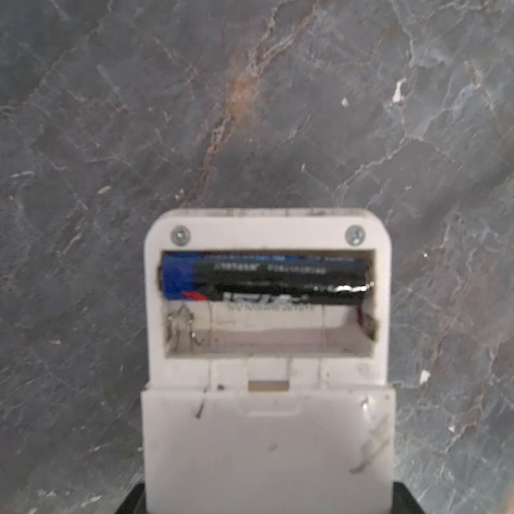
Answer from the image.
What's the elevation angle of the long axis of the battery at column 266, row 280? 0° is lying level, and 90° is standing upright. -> 4°
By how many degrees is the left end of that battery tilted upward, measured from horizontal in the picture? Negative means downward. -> 2
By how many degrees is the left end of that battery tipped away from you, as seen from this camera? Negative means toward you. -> -1
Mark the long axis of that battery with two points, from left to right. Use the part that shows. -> column 159, row 275 and column 372, row 284
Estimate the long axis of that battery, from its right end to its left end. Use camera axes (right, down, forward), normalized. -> [-1.00, -0.04, 0.01]
